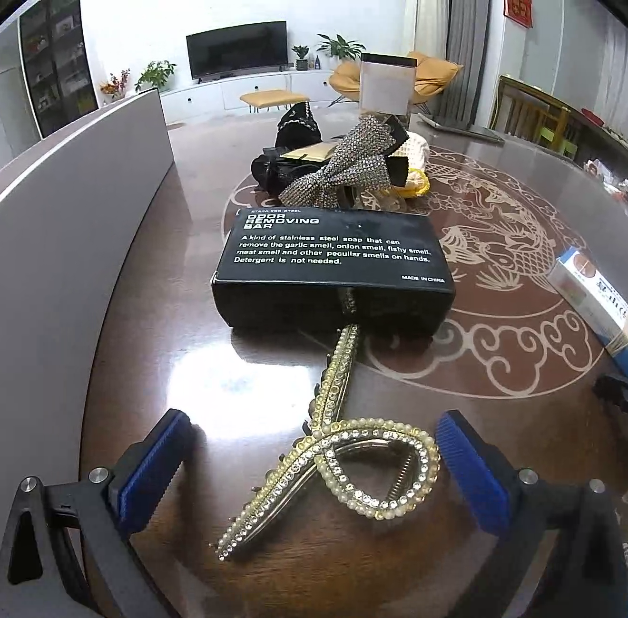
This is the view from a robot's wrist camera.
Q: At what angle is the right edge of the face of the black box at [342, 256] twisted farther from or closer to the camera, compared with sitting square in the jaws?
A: 2 degrees closer
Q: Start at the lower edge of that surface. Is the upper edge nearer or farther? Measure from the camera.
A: farther
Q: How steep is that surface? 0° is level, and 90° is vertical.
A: 1 degree
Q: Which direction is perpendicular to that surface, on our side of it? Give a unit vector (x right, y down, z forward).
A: (0.00, -0.61, -0.79)
